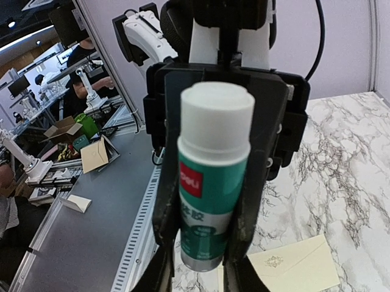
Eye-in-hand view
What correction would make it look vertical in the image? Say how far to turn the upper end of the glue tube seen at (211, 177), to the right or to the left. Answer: turn it 6° left
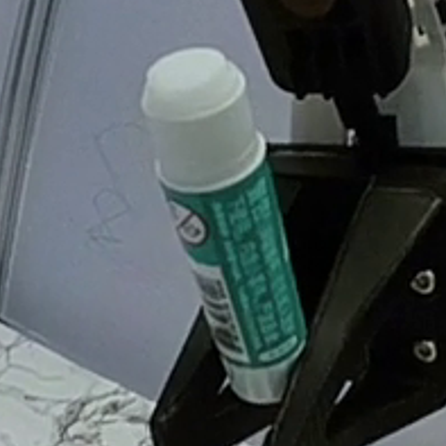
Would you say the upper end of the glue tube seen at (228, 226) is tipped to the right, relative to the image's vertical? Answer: no
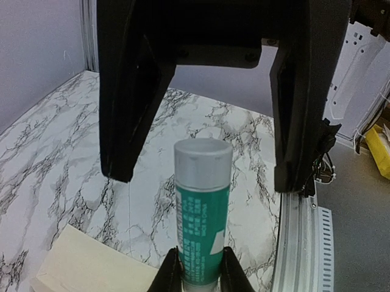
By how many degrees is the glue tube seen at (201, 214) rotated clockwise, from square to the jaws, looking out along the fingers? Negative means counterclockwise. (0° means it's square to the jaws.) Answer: 1
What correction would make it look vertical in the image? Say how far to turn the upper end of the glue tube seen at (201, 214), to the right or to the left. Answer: turn it 1° left
